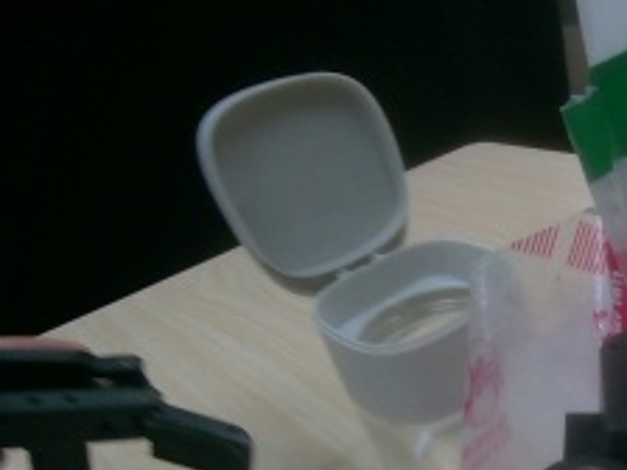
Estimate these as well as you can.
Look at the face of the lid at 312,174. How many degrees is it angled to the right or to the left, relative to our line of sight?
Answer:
26° to the right
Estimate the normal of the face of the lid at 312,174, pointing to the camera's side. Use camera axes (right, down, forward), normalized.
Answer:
x=0.43, y=0.15, z=-0.89
